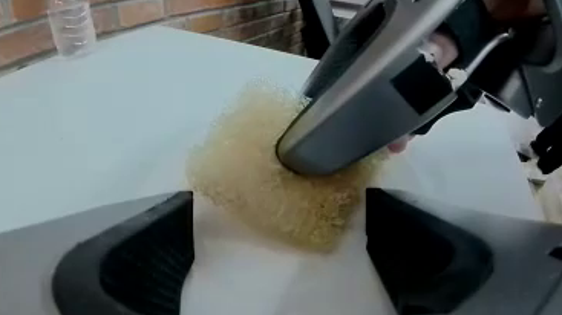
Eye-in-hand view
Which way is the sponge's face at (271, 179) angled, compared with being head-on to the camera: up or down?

Down

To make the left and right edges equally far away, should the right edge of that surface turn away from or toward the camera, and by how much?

Turn it toward the camera by 6°

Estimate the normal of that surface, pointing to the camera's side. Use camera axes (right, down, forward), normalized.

x=0.14, y=0.25, z=-0.96

